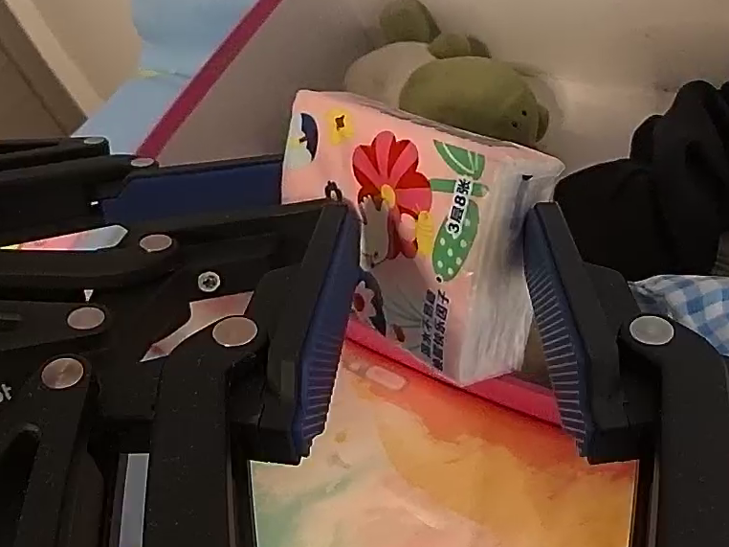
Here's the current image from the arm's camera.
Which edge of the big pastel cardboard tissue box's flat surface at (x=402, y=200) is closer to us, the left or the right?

right

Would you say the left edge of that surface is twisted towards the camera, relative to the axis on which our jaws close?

no

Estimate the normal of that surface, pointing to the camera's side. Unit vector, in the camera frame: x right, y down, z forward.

x=-0.76, y=0.11, z=-0.64

